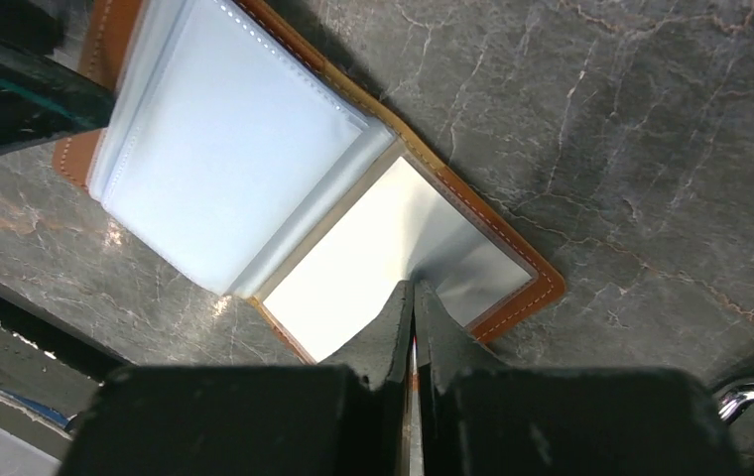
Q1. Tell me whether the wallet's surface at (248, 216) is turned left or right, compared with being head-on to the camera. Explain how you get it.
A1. Normal (right, down, forward): (-0.21, 0.44, -0.87)
Result: left

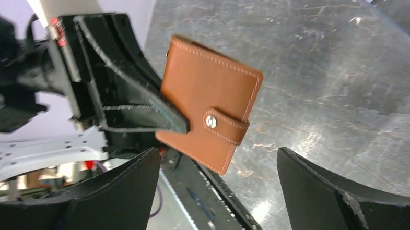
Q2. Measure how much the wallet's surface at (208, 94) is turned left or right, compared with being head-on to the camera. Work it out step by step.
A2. Normal (right, down, forward): (-0.44, 0.38, -0.81)
Result: 27° left

